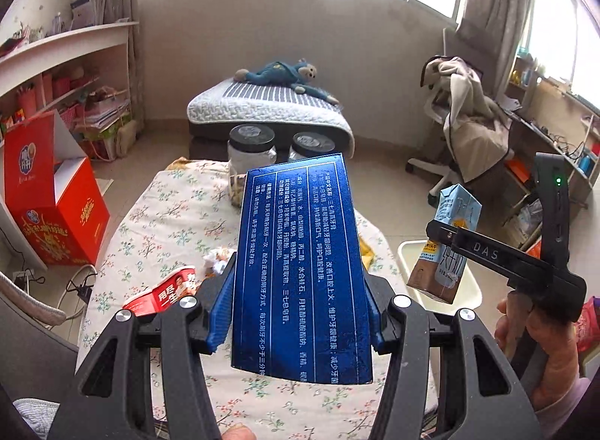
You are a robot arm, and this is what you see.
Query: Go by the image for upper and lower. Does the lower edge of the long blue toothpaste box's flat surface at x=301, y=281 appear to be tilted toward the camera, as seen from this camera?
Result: Yes.
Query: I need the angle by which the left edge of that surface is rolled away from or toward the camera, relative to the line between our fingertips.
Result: Away from the camera by 16 degrees.
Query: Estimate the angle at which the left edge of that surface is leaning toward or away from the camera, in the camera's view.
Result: Away from the camera by 15 degrees.
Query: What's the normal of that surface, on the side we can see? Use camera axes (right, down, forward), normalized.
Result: (-0.25, -0.51, -0.82)
